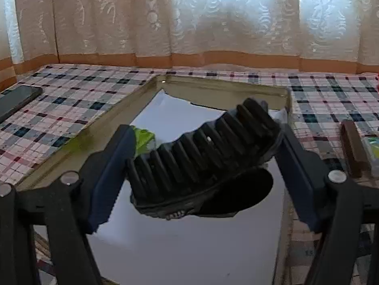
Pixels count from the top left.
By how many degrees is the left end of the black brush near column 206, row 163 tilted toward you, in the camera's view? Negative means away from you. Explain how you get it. Ends: left column 133, row 204; right column 275, row 116
Axis, right to left (right, down, forward): [-0.85, 0.52, -0.08]
Result: 6
